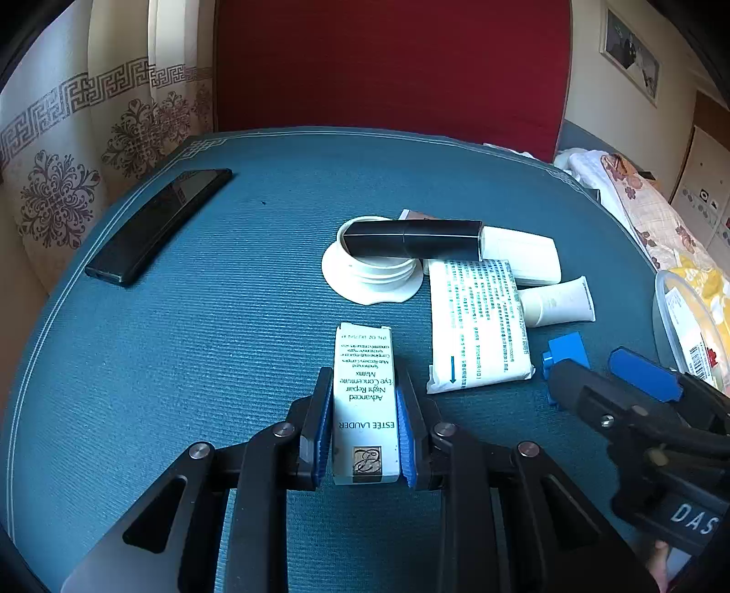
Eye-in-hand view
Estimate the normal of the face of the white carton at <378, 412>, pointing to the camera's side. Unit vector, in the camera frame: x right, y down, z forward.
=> x=0.11, y=-0.64, z=-0.76
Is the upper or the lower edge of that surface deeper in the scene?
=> upper
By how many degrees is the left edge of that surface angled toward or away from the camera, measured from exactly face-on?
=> 9 degrees toward
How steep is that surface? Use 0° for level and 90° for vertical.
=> 2 degrees
